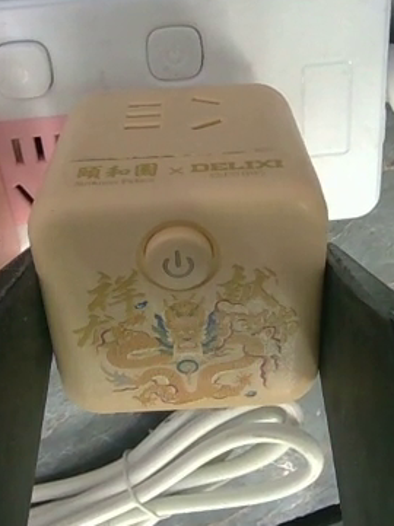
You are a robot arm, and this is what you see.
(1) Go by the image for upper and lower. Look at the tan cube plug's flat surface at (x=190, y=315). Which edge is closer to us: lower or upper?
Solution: upper
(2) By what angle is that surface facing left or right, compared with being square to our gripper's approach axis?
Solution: 2° right
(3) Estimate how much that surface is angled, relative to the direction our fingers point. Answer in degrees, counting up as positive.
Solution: 30
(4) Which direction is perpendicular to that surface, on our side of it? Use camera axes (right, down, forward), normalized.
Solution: x=0.04, y=0.47, z=-0.88
